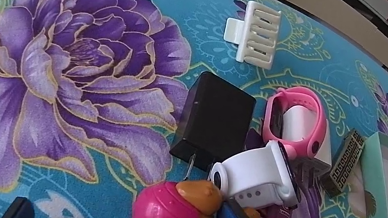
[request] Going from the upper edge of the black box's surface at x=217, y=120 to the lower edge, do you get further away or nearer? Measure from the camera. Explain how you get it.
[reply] Normal (right, down, forward): x=0.34, y=-0.42, z=-0.84
Result: Nearer
